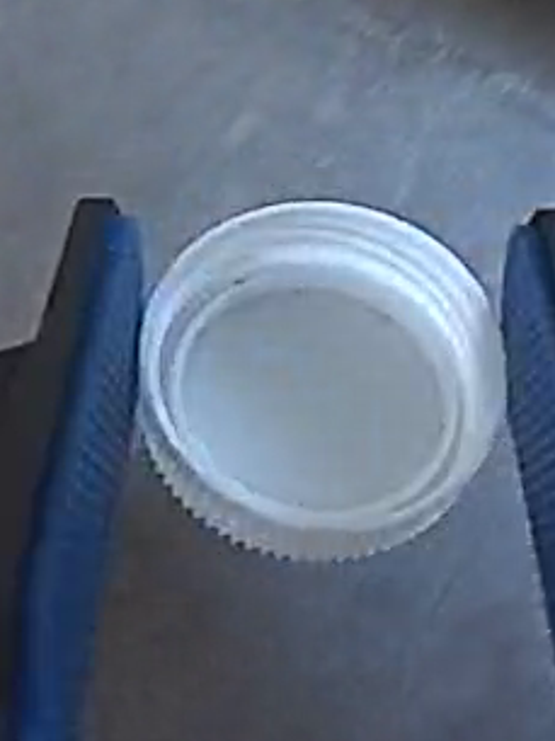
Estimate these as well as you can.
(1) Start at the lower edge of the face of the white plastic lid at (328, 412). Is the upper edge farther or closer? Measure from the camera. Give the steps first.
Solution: Normal (right, down, forward): x=0.08, y=-0.33, z=-0.94
Result: Farther.
